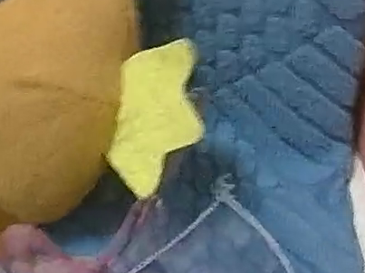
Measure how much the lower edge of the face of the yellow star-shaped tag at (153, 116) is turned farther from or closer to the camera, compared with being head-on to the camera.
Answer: Closer by 7°
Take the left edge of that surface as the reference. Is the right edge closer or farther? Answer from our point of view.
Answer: Closer
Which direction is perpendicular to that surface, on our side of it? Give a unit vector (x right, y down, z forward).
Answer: x=-0.23, y=-0.09, z=-0.97
